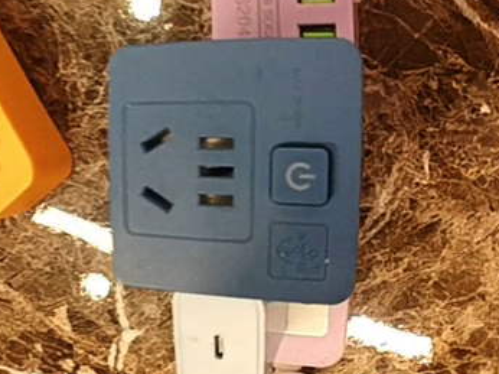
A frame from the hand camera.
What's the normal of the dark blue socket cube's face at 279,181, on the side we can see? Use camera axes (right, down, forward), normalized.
[-0.23, 0.16, -0.96]
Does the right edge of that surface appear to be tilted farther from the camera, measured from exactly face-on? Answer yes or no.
no
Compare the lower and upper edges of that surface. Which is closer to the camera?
the upper edge
